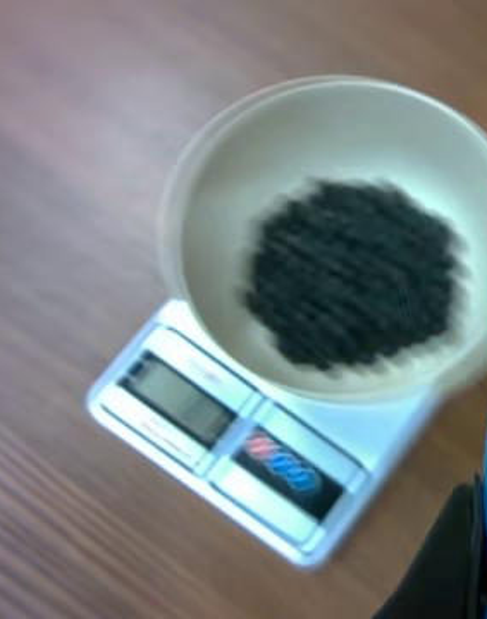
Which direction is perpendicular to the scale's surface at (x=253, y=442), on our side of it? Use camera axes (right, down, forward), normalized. [-0.27, -0.18, -0.94]
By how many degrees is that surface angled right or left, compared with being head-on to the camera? 15 degrees left
